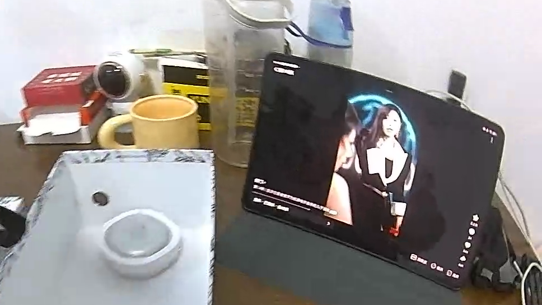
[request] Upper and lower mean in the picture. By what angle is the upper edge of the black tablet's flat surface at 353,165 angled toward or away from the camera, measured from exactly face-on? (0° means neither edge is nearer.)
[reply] 3 deg toward the camera
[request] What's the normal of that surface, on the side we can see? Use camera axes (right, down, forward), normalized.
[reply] x=-0.23, y=0.04, z=-0.97
